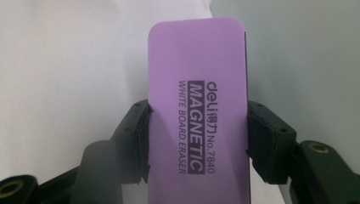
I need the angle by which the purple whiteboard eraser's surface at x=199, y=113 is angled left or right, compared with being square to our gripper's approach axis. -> 8 deg left
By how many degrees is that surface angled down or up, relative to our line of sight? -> 1 deg up
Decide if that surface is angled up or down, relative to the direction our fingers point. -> Up
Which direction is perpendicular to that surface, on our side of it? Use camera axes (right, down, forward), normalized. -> (-0.12, -0.09, -0.99)
